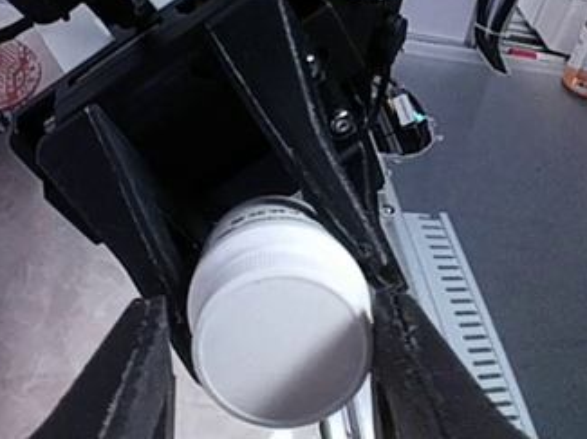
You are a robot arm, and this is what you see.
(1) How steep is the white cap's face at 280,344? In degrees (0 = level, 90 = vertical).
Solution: 56°
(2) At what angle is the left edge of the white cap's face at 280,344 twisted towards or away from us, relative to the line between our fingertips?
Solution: 3° towards
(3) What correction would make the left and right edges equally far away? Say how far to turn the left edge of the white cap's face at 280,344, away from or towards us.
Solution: turn it 5° away from us
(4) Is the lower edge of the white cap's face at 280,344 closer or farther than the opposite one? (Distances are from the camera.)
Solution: farther
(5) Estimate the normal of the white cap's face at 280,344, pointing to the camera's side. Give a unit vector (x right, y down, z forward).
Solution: (0.09, 0.16, -0.98)
